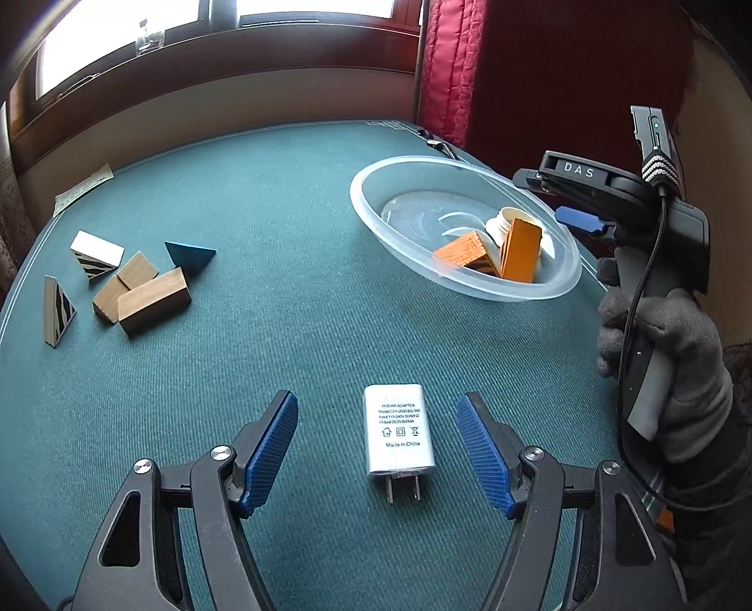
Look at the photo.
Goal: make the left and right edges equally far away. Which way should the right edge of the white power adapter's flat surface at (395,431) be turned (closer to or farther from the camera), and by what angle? Turn it 8° closer to the camera
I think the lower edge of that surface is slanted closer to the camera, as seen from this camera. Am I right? Yep
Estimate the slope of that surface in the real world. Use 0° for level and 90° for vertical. 4°
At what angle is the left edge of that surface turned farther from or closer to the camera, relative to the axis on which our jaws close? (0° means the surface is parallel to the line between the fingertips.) 3° closer
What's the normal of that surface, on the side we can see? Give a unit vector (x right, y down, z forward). [0.07, -0.69, -0.72]
